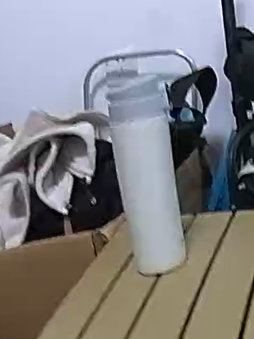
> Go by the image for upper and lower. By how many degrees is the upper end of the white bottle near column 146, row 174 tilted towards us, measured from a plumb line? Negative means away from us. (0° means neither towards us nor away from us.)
1
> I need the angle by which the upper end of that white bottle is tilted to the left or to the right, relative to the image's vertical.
To the left by 10°.
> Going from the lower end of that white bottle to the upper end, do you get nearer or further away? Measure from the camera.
Nearer.
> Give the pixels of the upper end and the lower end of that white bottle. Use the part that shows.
column 132, row 78 and column 166, row 271
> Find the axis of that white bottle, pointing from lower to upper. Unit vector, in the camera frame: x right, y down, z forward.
[-0.23, -0.94, -0.25]
